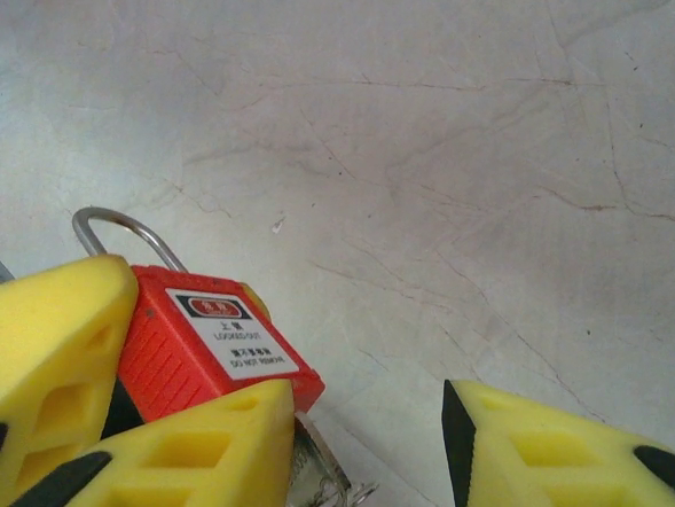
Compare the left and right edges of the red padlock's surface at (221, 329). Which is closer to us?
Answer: left
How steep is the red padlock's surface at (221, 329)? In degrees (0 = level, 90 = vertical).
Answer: 84 degrees
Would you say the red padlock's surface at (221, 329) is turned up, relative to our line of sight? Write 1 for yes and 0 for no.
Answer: 1
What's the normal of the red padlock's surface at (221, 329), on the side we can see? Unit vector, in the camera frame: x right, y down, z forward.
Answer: x=0.60, y=-0.78, z=-0.20
